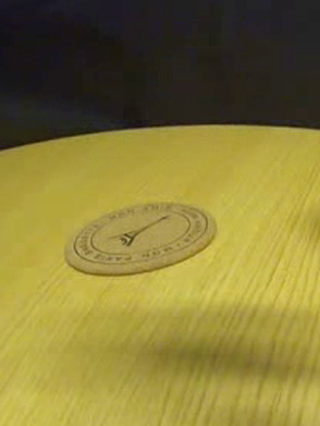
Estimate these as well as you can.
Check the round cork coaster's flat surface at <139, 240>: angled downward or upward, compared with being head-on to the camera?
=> Up
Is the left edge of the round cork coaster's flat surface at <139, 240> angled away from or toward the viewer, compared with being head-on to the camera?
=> Away
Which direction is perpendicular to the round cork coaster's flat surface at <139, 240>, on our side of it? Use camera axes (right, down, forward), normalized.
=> x=-0.17, y=-0.87, z=-0.47
